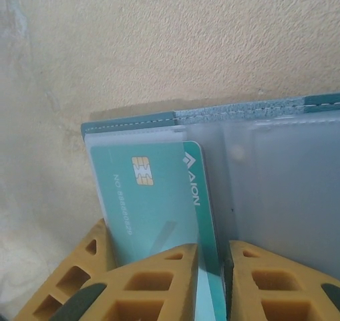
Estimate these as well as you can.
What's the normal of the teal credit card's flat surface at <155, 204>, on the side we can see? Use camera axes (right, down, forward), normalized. [-0.58, 0.25, -0.77]
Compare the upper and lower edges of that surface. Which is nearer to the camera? The upper edge.
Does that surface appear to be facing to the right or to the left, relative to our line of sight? To the left.
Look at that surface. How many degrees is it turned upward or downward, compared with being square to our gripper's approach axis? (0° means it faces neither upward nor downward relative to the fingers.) 11 deg upward.
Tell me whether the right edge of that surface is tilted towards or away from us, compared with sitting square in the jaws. Towards us.
